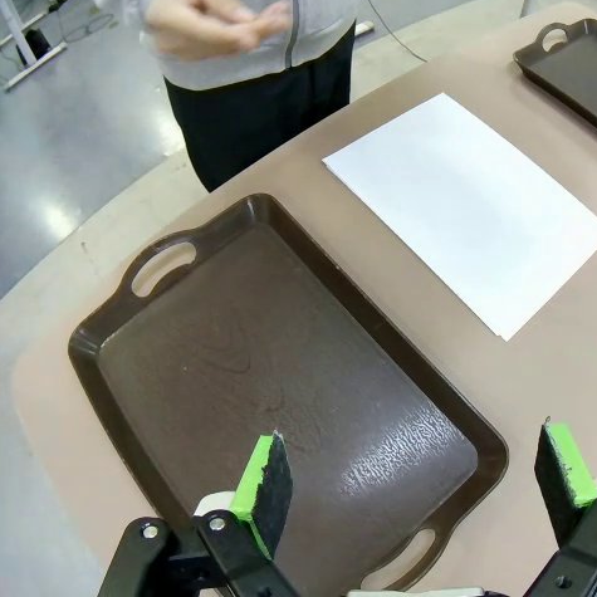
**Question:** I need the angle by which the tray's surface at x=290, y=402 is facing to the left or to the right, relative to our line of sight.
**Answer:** To the left by 9°

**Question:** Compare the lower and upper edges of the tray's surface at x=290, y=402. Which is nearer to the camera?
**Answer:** The lower edge

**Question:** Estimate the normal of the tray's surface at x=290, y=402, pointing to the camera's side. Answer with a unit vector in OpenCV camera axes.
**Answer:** [-0.14, -0.40, -0.90]

